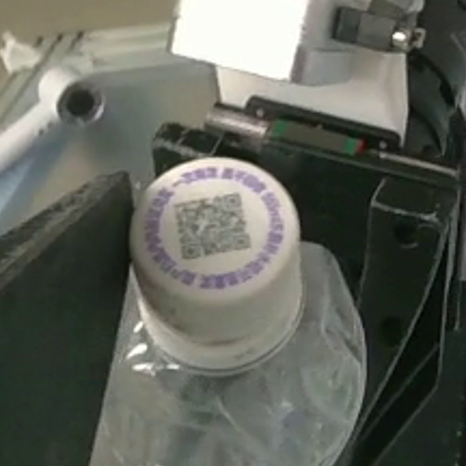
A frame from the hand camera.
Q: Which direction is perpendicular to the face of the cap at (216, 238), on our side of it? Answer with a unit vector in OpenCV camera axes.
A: [-0.17, -0.47, -0.86]
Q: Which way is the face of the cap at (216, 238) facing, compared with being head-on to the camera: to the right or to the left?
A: to the left
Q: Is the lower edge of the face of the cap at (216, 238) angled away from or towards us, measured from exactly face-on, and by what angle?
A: towards us by 28°
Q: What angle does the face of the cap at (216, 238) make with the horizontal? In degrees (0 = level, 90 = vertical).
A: 17°
